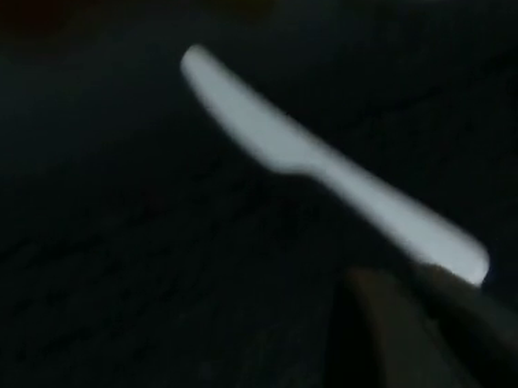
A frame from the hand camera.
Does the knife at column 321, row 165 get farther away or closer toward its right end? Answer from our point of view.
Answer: Farther away
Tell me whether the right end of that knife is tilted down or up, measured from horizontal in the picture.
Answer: Down
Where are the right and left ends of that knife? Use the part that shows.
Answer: column 486, row 277 and column 176, row 66
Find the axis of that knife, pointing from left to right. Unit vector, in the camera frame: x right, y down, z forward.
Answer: x=0.81, y=0.57, z=0.15
